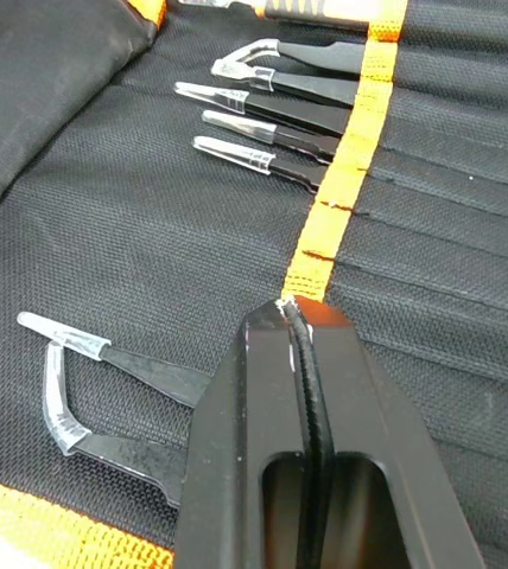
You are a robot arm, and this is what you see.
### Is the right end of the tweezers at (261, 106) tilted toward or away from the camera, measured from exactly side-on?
Toward.

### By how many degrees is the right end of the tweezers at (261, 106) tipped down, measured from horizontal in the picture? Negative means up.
12

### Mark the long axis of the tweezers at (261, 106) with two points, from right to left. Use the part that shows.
(346, 125) and (174, 87)

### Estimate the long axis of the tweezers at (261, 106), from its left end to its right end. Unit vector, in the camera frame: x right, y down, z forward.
x=0.90, y=0.32, z=-0.30

